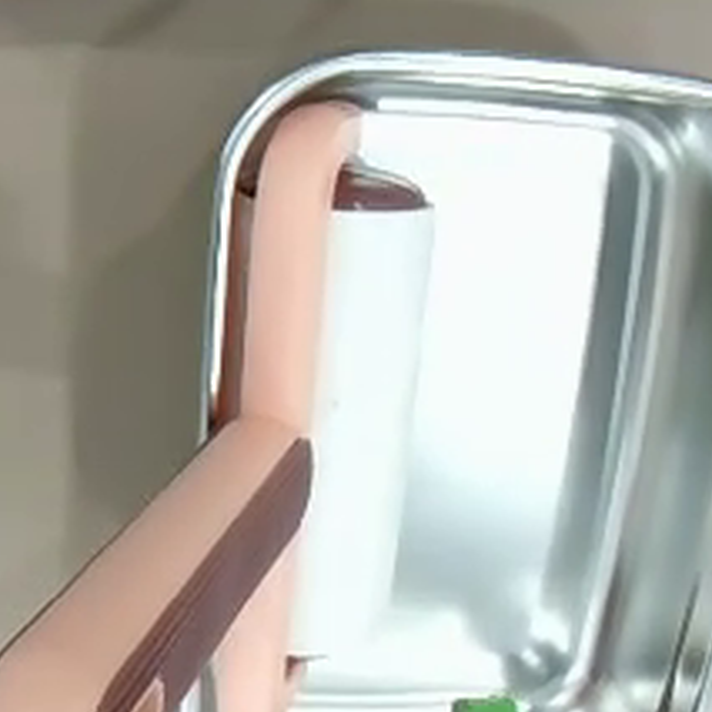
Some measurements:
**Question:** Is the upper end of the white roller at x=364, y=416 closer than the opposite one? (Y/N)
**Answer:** Y

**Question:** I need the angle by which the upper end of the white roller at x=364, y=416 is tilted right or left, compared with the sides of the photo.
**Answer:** 6 degrees right.

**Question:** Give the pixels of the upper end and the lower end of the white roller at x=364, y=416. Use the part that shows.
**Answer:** x=386, y=171 and x=335, y=661

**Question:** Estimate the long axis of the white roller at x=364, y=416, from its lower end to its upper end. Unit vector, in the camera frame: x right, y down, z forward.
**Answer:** x=0.09, y=-0.96, z=-0.28

